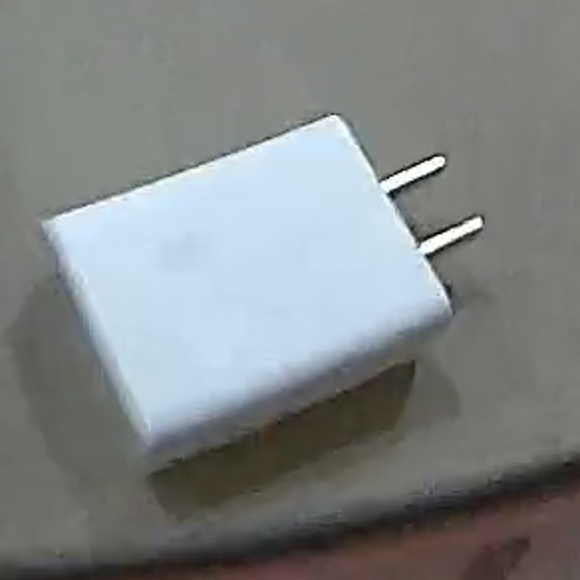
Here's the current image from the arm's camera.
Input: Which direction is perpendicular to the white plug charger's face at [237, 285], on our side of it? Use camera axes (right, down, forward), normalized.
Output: (0.15, -0.34, -0.93)
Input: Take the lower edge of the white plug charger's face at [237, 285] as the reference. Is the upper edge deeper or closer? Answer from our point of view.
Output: deeper
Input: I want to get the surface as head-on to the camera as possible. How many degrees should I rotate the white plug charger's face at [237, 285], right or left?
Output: turn it 7° left
